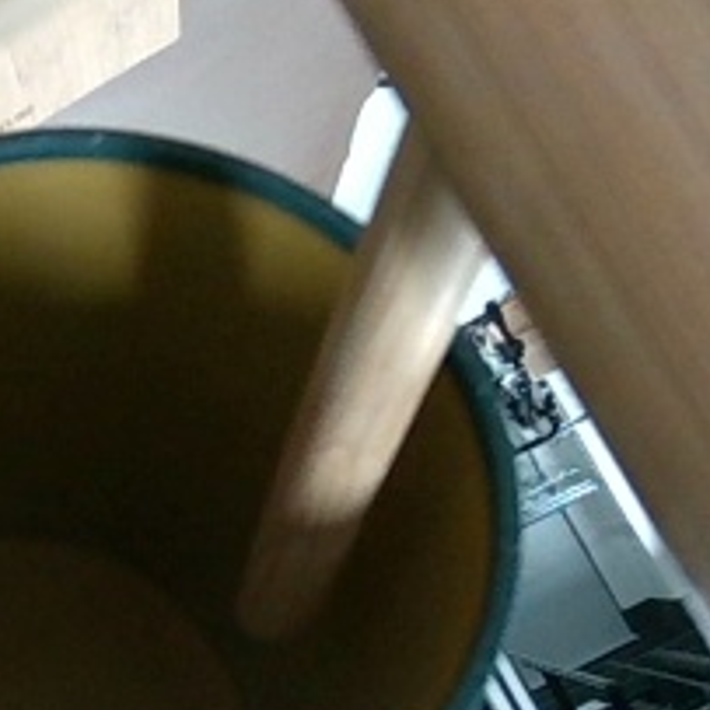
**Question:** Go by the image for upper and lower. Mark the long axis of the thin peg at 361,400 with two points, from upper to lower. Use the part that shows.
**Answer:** 468,140 and 263,638

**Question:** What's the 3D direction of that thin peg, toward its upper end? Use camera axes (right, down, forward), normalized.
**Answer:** [0.22, -0.61, -0.76]

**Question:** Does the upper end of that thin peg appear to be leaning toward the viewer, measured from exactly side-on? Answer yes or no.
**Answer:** yes

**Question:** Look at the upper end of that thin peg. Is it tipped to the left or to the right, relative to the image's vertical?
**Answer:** to the right

